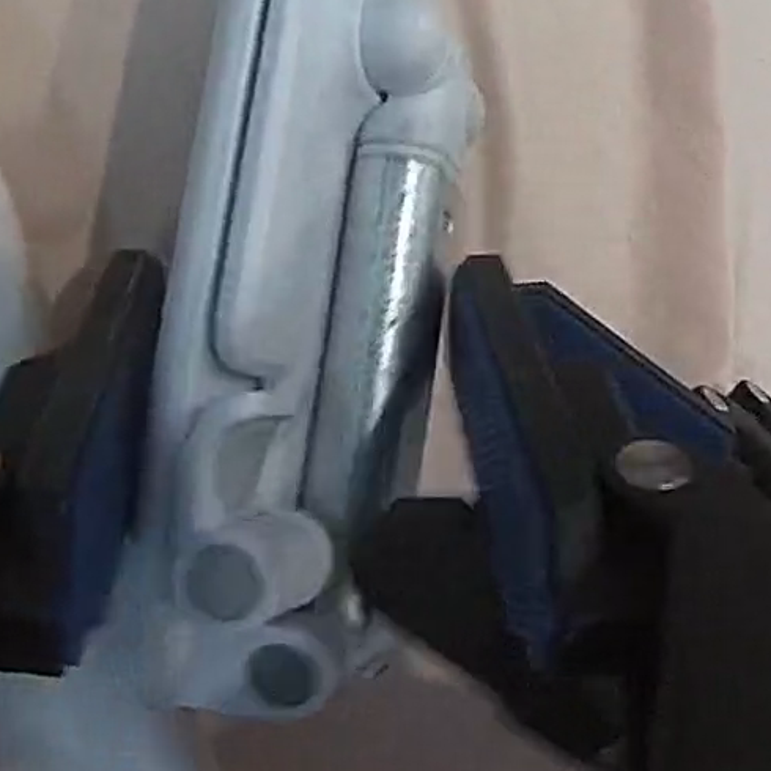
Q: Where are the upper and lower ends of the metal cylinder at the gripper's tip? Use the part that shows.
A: 416,150 and 336,548
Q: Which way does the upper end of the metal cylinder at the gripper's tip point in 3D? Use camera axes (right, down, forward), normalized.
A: (0.19, -0.98, -0.04)
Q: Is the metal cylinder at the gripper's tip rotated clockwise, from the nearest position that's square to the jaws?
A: Yep.
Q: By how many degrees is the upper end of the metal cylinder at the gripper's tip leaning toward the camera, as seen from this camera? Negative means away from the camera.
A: 1
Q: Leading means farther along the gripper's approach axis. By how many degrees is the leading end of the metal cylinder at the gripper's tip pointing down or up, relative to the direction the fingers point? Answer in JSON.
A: {"direction": "up", "degrees": 56}
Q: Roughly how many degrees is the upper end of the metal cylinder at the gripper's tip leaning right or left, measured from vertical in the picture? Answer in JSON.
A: {"direction": "right", "degrees": 11}
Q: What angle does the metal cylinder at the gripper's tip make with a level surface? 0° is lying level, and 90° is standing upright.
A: 3 degrees.
